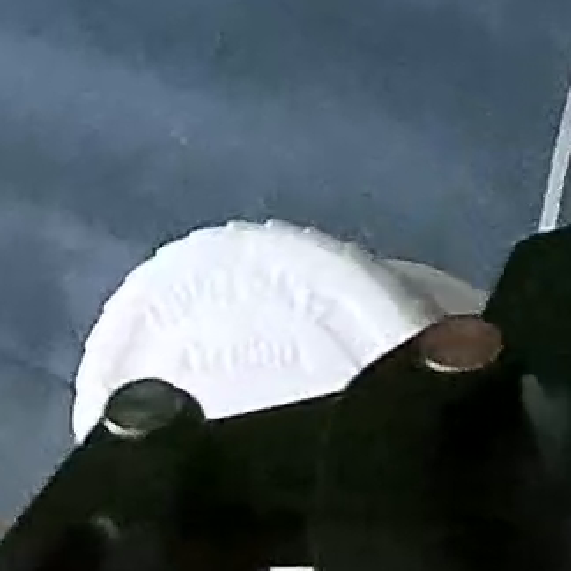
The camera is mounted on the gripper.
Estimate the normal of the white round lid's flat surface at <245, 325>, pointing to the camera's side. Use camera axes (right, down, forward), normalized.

(-0.41, -0.18, -0.89)

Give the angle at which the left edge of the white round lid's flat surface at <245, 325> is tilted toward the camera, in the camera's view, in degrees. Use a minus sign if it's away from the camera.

-27

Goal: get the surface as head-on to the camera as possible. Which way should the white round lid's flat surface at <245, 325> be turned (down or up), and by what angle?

Turn it 10 degrees down

